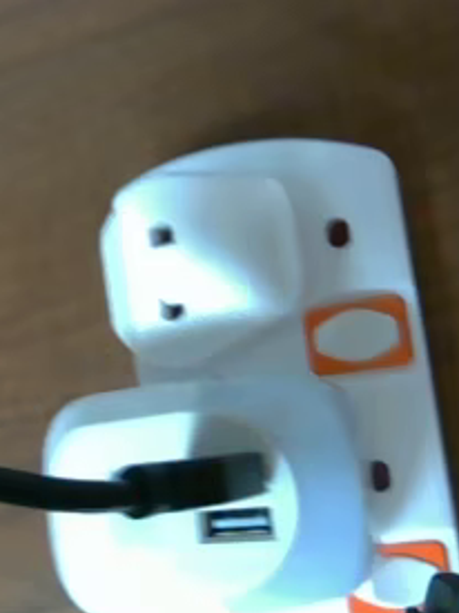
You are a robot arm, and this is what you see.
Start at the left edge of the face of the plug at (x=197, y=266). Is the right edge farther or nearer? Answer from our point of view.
Nearer

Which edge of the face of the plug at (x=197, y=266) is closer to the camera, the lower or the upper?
Lower

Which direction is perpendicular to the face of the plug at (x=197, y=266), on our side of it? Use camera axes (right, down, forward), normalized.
(-0.28, -0.12, -0.95)

